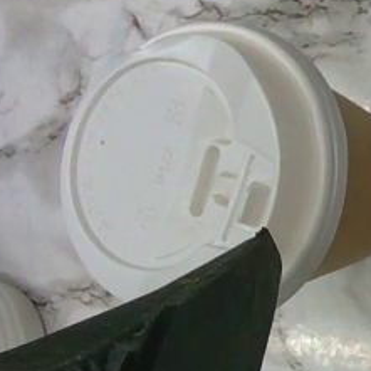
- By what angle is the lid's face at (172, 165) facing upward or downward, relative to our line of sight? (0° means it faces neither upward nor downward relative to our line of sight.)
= 6° up.
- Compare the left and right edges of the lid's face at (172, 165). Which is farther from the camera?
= Left.
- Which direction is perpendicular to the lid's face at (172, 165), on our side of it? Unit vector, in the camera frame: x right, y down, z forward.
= [-0.69, -0.05, -0.72]
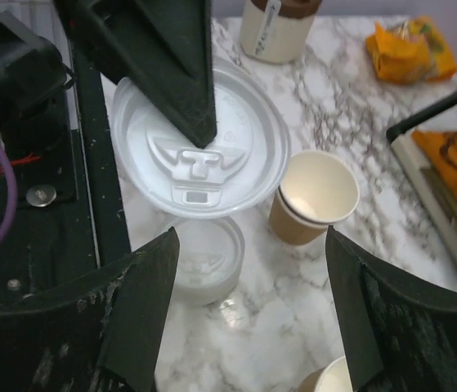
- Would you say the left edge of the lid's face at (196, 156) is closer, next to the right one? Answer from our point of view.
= Yep.
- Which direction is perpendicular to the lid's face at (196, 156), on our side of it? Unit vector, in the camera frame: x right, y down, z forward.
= [0.26, -0.22, -0.94]
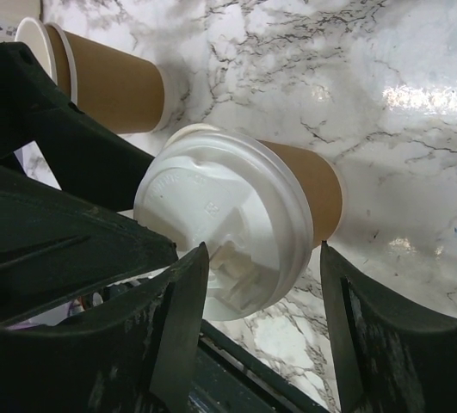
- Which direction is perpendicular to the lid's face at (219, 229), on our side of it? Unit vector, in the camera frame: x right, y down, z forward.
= [-0.56, 0.22, -0.80]
